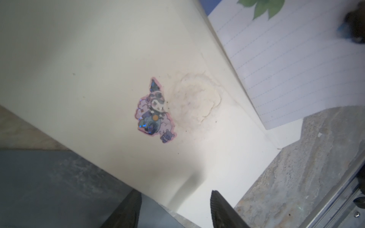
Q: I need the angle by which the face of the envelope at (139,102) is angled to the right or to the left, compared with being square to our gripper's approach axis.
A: 15° right.
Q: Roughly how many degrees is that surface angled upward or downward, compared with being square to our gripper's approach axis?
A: 12° up.
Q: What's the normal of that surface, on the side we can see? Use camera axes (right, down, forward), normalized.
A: (0.31, 0.19, -0.93)
